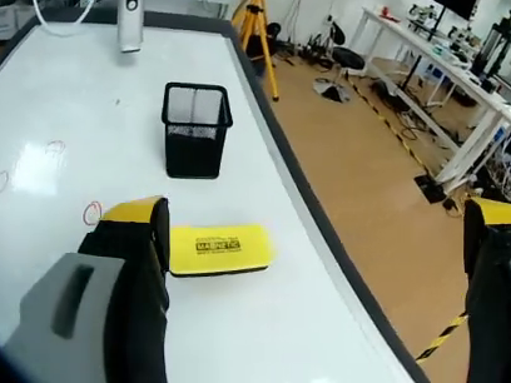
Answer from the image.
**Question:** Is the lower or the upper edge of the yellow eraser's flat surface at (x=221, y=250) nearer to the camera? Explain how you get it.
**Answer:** Normal (right, down, forward): x=0.19, y=-0.51, z=-0.84
Result: lower

